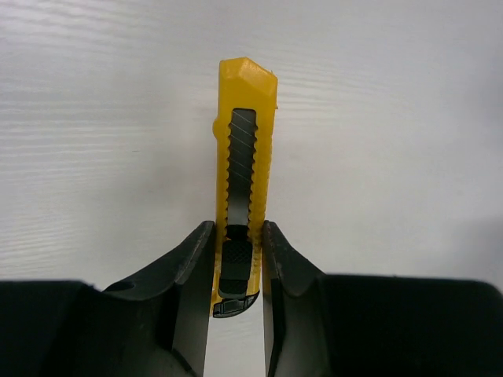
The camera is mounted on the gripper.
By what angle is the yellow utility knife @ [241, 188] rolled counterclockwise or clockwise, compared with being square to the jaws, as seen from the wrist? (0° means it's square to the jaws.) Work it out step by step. Ends: upper [249, 57]; lower [234, 317]
Axis, lower to upper (right, down, forward): [0.06, -0.92, -0.38]
Fingers: [0.00, -0.76, 0.65]
Result: clockwise by 4°
